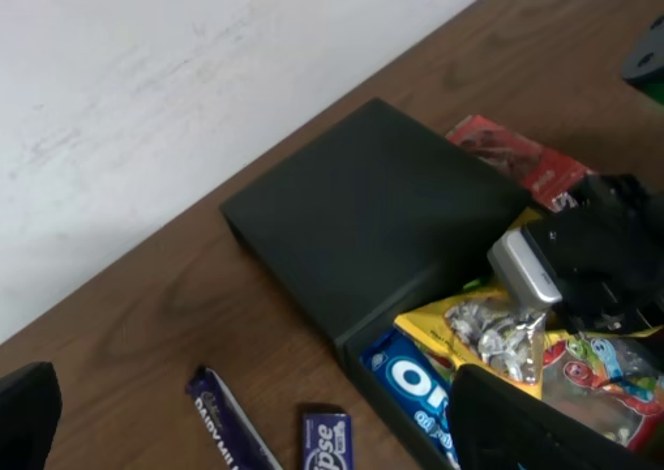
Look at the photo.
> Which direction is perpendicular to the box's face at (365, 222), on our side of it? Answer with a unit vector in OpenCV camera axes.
(-0.10, -0.54, -0.83)
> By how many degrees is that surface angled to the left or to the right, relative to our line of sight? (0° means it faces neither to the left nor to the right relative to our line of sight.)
3° left
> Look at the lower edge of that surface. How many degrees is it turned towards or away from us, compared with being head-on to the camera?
35° towards
